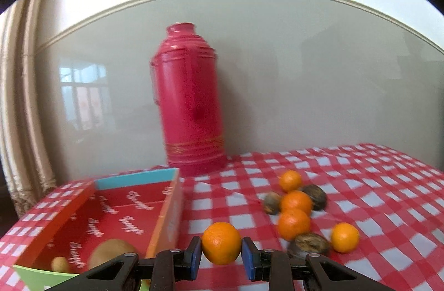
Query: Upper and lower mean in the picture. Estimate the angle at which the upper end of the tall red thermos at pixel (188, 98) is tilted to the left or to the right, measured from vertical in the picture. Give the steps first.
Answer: Ends: upper (179, 22); lower (200, 174)
Result: Left by 8°.
